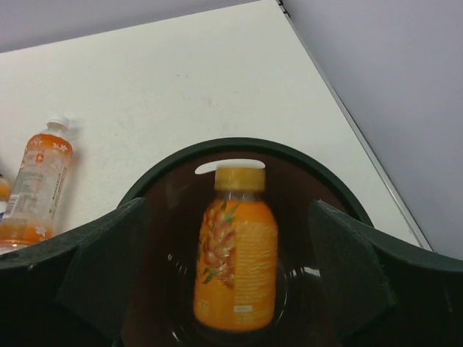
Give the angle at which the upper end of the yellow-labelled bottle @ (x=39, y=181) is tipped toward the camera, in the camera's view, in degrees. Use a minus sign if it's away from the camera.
-22
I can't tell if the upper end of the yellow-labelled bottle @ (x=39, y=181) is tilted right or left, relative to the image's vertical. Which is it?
right
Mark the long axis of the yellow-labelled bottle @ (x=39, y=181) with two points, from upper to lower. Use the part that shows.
(x=57, y=115) and (x=21, y=253)
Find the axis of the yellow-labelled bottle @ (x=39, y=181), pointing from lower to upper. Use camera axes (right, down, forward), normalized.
(-0.05, -0.90, 0.43)
